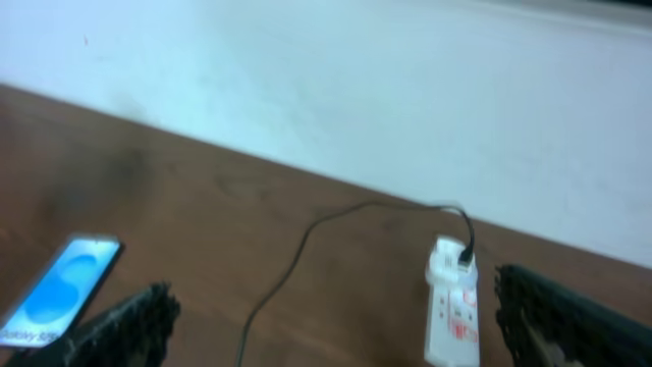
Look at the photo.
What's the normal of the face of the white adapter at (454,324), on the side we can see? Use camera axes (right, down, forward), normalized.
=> x=0.05, y=-0.78, z=-0.62
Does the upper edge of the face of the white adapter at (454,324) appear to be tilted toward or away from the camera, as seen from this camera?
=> away
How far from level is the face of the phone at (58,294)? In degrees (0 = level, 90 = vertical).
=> 3°
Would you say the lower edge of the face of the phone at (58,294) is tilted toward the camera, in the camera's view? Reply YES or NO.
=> YES
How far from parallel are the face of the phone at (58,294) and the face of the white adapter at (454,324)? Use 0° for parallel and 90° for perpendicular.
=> 3°
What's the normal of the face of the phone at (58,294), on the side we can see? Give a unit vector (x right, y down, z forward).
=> x=0.08, y=-0.76, z=-0.65
